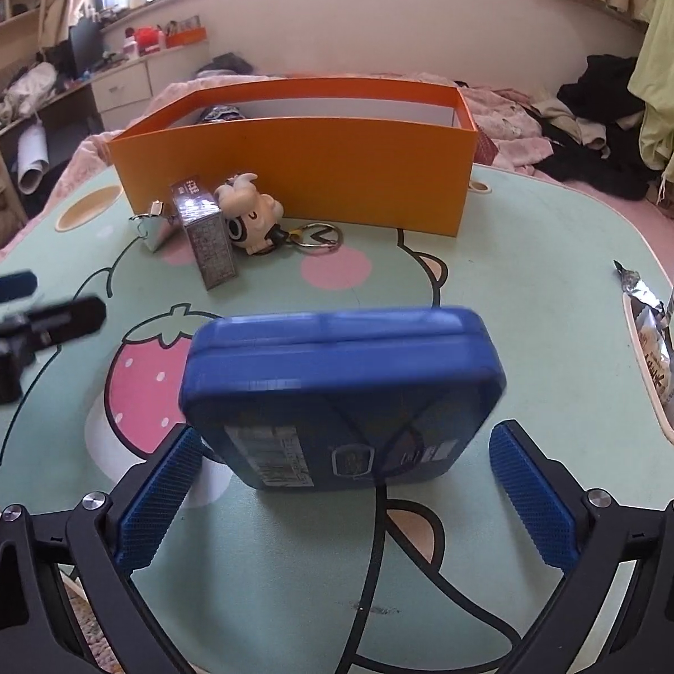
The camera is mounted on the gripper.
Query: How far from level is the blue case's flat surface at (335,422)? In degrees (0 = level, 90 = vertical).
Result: 87°
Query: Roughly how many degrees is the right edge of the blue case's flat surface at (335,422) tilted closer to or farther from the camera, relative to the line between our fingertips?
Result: 3° farther from the camera
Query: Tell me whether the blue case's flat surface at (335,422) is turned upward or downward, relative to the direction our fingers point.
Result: downward
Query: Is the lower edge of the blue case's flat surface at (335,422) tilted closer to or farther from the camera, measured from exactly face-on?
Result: farther from the camera
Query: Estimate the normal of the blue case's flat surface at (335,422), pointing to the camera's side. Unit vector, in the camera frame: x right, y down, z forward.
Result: [0.03, 0.75, -0.66]
